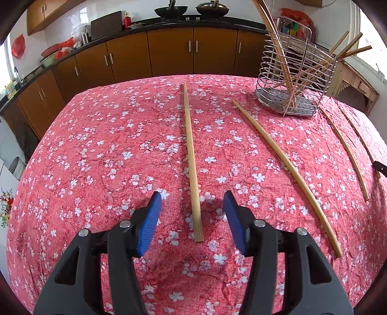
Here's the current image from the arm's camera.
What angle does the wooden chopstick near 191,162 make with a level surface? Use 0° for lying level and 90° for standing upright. 0 degrees
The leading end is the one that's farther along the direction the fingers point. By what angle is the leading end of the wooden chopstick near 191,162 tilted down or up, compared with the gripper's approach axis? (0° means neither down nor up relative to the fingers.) Up by 37 degrees
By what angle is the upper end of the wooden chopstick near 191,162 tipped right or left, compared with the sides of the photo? Left by 5 degrees
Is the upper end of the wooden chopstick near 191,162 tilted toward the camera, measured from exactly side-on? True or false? False
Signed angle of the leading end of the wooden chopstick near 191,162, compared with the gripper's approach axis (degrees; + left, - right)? 5
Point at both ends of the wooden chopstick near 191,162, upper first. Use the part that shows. 184,82 and 199,242
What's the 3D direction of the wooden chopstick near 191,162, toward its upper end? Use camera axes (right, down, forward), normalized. (-0.08, -0.79, 0.61)
